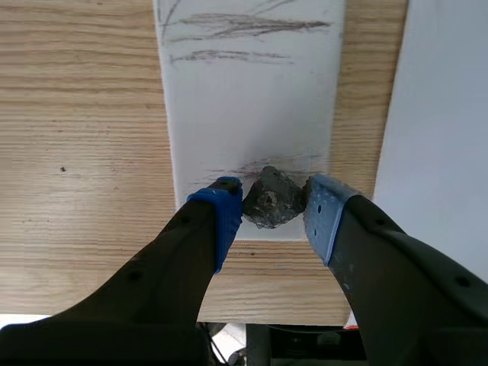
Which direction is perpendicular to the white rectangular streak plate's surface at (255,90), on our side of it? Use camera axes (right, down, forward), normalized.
(-0.04, 0.43, -0.90)
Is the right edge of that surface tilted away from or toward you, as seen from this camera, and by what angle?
toward me by 1°
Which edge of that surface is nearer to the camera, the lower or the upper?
the upper edge
